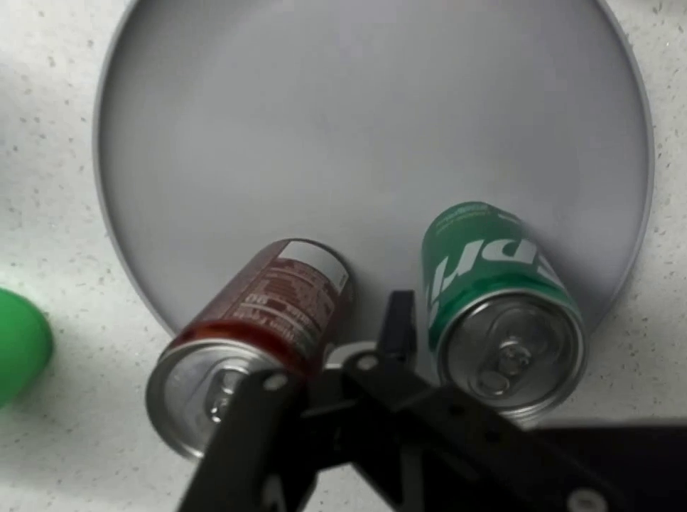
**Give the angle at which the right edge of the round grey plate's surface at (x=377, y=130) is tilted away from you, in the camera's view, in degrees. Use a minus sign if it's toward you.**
-5

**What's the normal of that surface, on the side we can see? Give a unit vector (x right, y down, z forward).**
x=-0.15, y=0.30, z=-0.94

